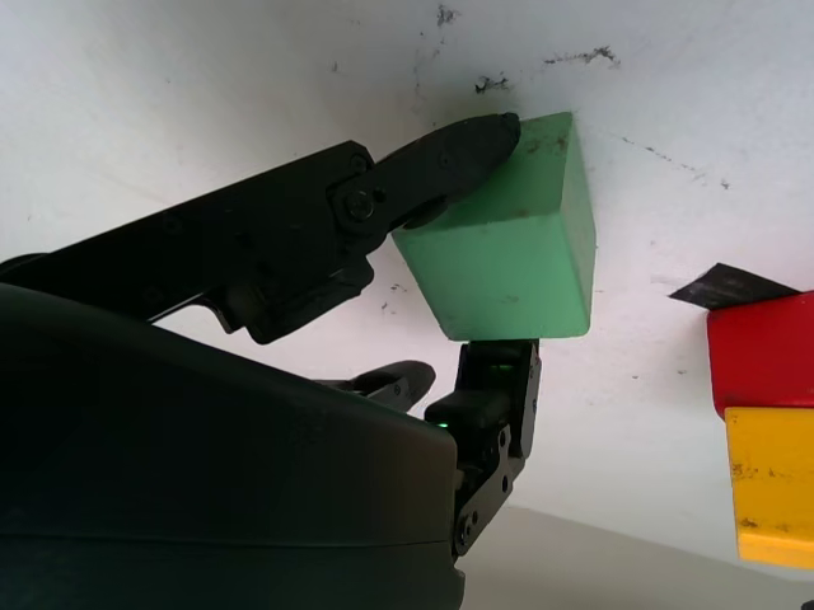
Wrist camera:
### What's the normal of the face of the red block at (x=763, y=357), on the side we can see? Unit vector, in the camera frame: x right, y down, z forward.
[-0.62, -0.53, -0.59]

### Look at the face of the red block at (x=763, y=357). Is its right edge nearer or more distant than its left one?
nearer

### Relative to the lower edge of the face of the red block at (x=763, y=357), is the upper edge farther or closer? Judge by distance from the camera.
farther

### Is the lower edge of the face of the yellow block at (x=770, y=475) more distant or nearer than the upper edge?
nearer

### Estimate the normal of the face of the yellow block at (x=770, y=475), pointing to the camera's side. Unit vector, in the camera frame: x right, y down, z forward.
[-0.48, -0.53, -0.70]

